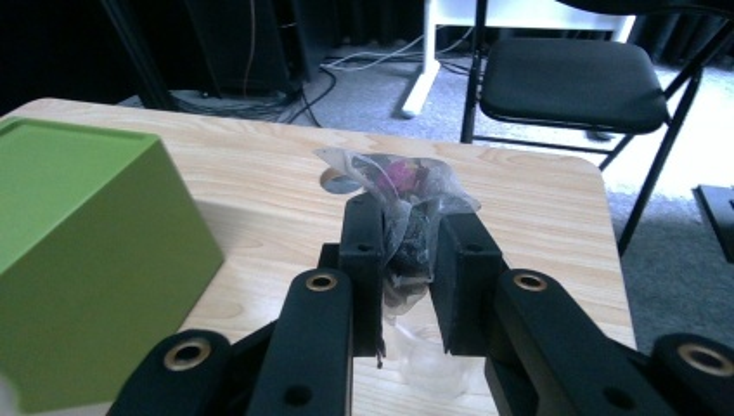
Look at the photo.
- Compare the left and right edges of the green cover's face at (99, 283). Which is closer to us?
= left
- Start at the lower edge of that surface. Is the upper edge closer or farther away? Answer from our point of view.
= closer
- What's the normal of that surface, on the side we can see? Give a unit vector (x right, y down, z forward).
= [0.96, 0.14, -0.24]
